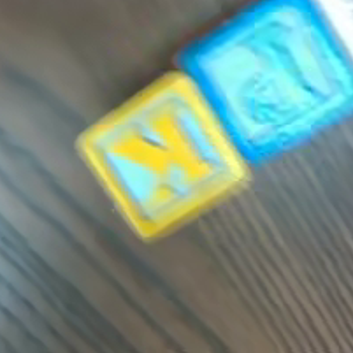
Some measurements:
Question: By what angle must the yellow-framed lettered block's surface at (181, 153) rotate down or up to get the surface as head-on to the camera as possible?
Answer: turn it up by 8 deg

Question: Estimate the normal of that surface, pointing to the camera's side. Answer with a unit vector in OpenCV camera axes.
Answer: [0.01, 0.17, -0.98]

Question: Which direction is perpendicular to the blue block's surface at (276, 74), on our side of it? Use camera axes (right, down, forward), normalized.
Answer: [0.04, 0.17, -0.98]

